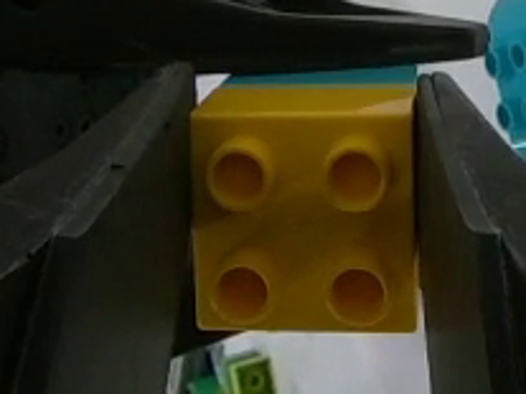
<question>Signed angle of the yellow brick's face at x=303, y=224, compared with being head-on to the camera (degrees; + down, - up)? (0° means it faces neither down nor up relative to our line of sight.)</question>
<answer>23</answer>
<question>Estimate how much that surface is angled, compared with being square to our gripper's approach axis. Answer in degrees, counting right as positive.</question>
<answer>-7</answer>
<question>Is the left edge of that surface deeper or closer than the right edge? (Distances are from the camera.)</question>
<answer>Deeper.</answer>
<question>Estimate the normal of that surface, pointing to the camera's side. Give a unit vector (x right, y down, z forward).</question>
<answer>(-0.18, 0.37, -0.91)</answer>
